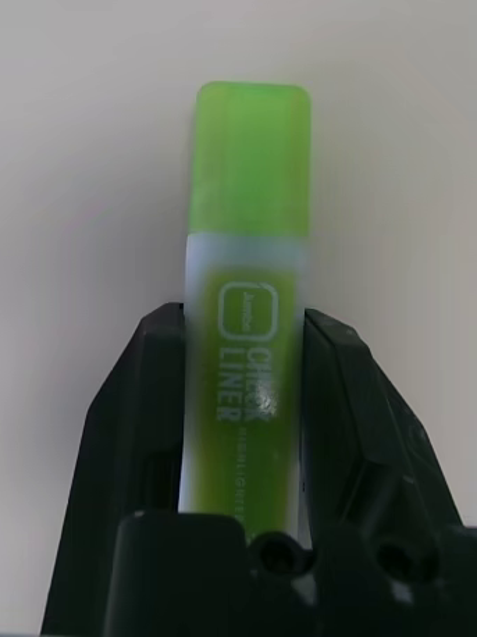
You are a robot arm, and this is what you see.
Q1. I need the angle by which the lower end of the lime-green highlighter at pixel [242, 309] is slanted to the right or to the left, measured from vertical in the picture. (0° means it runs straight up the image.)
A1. 1° left.

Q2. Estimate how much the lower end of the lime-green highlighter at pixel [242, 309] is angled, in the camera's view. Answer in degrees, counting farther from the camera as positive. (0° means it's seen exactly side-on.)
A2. -3

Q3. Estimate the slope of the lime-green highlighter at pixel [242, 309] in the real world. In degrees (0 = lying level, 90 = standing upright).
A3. 2°.

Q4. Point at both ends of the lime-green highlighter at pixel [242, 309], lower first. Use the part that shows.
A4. [239, 538] and [244, 82]

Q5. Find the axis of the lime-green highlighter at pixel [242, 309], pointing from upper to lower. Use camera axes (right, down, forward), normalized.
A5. (-0.01, 1.00, -0.03)

